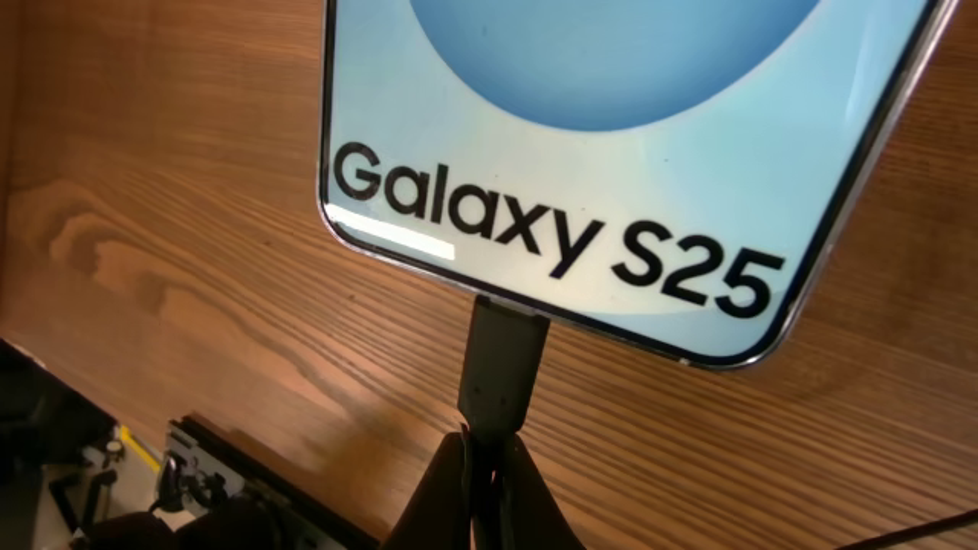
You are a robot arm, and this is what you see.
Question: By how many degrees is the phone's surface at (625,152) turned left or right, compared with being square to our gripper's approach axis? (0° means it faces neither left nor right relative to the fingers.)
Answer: 22° left

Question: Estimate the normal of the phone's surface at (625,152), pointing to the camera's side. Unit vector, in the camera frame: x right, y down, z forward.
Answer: (-0.37, 0.26, -0.89)

